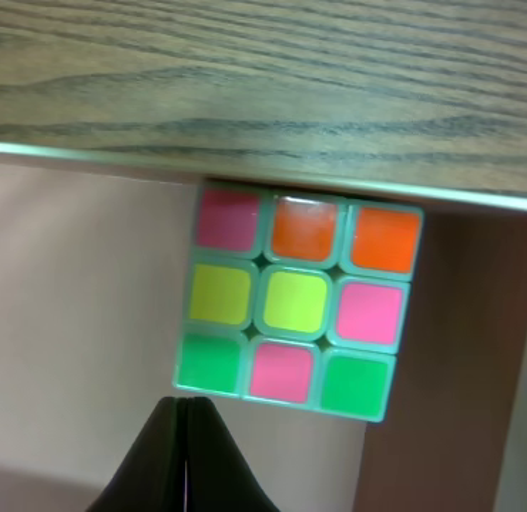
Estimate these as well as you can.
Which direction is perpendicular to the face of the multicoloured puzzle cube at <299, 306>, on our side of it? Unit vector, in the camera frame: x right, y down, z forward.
(0.06, 0.14, -0.99)

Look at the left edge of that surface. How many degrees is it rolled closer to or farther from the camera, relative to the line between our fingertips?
farther from the camera by 6 deg

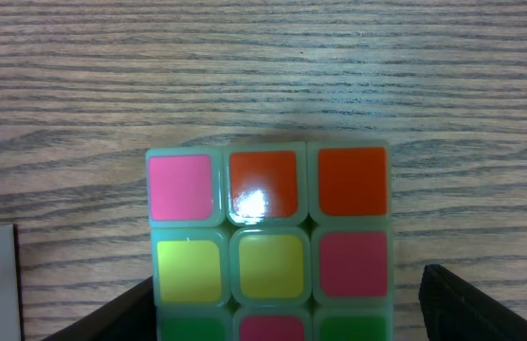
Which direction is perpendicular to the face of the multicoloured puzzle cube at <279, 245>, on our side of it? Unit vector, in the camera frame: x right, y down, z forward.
(-0.16, 0.06, -0.99)

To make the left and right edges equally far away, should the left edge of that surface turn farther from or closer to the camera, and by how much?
turn it closer to the camera by 7 deg

